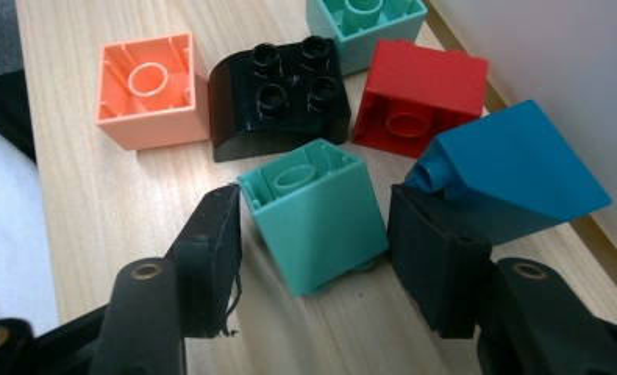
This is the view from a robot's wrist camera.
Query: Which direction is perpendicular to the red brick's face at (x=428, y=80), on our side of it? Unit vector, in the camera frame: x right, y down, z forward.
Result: (0.02, -0.33, -0.94)
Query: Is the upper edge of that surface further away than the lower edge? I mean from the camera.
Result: yes
